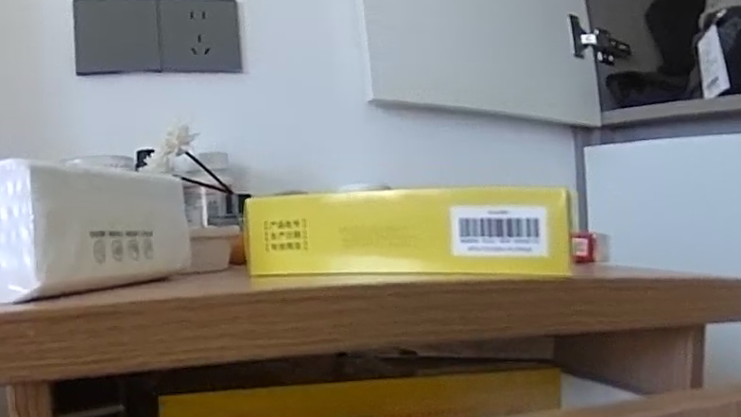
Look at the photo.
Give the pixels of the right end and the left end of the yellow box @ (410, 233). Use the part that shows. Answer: (573, 235) and (245, 238)
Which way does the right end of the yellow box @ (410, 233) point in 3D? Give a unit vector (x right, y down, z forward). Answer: [0.95, -0.05, -0.30]
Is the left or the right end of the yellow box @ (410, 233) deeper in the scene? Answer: the left end
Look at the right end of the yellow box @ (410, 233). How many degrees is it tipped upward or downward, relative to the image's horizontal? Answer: upward by 1 deg
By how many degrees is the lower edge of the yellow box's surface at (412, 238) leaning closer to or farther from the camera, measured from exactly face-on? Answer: closer to the camera by 1 deg
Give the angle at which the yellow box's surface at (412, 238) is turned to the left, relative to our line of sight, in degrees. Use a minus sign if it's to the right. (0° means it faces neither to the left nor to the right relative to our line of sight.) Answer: 14
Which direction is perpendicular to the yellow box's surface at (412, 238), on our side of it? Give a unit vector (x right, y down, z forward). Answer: [-0.30, -0.06, -0.95]
